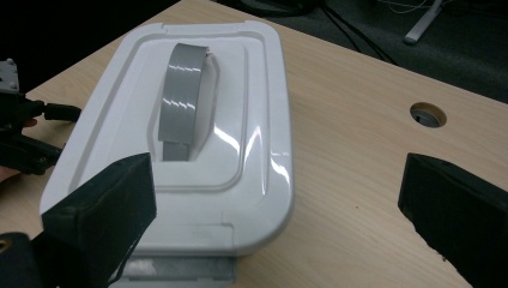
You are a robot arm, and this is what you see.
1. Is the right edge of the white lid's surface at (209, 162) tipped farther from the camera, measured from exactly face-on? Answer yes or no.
No.
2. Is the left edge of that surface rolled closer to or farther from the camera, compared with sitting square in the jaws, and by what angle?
Farther by 6°.
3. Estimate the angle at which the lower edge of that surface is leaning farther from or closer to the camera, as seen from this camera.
Closer by 32°.
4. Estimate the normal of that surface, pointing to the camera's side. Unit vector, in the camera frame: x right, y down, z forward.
x=-0.09, y=-0.58, z=-0.81
